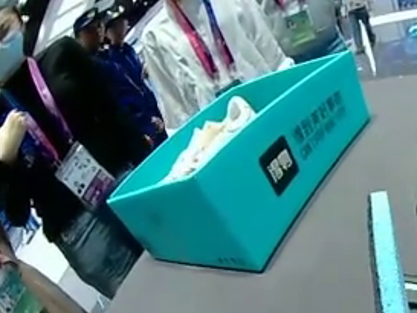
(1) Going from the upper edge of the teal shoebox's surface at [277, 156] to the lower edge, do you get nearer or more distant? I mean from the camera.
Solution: nearer
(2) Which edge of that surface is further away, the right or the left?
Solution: right
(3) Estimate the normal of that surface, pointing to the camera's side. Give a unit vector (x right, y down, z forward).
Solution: x=0.57, y=-0.13, z=-0.81
